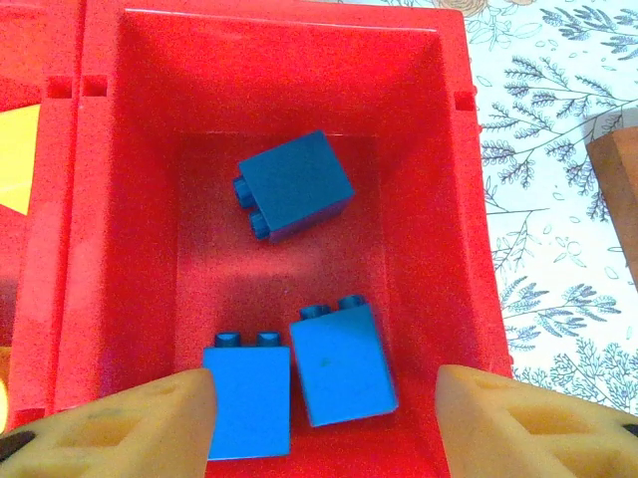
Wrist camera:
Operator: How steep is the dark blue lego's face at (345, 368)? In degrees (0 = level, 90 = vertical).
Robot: 4 deg
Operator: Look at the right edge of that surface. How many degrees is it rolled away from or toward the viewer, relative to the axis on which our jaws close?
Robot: away from the viewer by 5 deg
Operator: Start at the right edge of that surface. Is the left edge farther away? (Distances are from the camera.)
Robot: no
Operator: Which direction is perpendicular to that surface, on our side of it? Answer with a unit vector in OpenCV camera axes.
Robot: x=0.08, y=-0.20, z=-0.98
